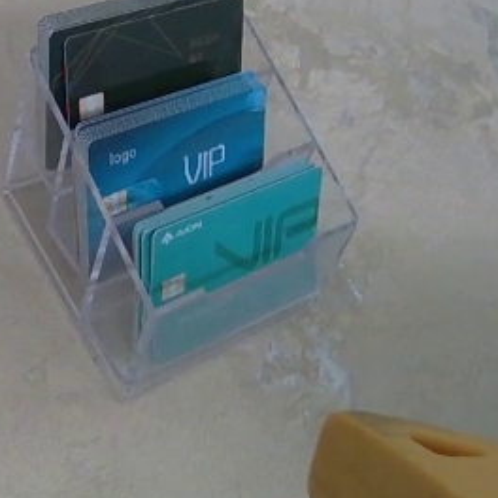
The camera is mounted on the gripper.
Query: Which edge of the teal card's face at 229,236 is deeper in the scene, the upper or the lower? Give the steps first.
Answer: Normal (right, down, forward): [0.74, 0.35, -0.57]
Result: the lower edge
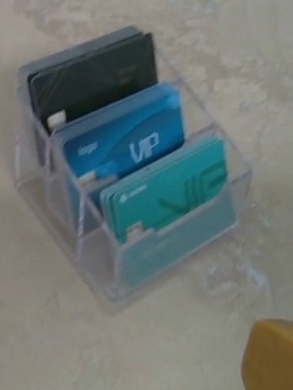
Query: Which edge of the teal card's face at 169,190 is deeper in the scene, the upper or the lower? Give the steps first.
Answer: Normal (right, down, forward): [0.71, 0.21, -0.67]
Result: the lower edge
